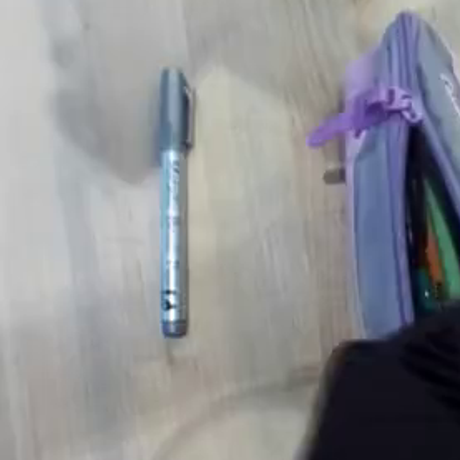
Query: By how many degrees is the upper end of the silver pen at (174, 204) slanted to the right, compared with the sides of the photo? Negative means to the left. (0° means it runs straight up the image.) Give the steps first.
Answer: Ends: upper (173, 68); lower (174, 336)
Result: 0
